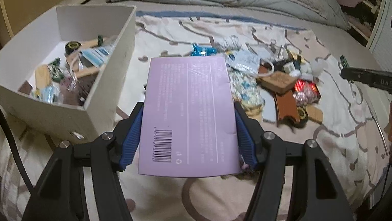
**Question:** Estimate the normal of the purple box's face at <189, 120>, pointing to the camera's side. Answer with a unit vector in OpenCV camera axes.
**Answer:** [0.02, -0.37, -0.93]

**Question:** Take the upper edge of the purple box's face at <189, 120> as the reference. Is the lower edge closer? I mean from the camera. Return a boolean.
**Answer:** True

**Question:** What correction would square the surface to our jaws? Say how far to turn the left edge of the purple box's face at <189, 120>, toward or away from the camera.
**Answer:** Turn it toward the camera by 3°

